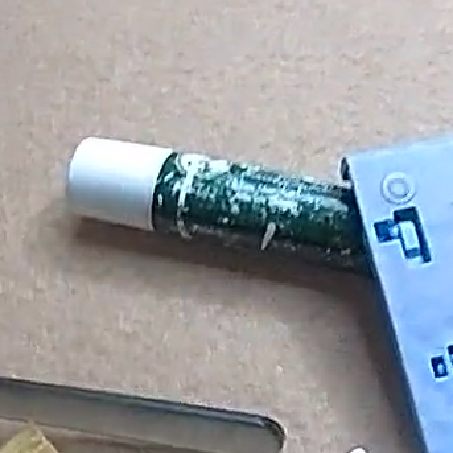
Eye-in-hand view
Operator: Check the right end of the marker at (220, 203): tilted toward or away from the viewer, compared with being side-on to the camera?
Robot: toward
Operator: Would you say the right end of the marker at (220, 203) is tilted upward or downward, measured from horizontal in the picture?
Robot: down
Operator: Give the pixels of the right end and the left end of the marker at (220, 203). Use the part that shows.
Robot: (372, 238) and (67, 172)
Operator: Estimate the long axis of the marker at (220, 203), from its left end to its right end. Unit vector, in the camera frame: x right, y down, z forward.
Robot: (0.95, 0.22, -0.24)
